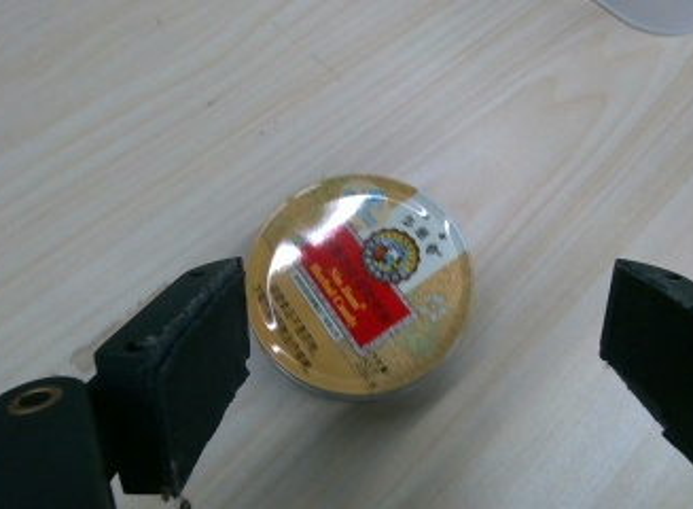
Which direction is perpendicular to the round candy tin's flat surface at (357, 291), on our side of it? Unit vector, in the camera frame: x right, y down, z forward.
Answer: (-0.04, -0.34, -0.94)
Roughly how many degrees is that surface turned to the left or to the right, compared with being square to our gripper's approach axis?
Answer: 3° right
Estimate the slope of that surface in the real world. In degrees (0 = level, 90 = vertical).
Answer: 1°
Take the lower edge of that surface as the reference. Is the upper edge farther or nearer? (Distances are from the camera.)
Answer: farther
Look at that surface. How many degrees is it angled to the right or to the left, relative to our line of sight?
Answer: 1° left
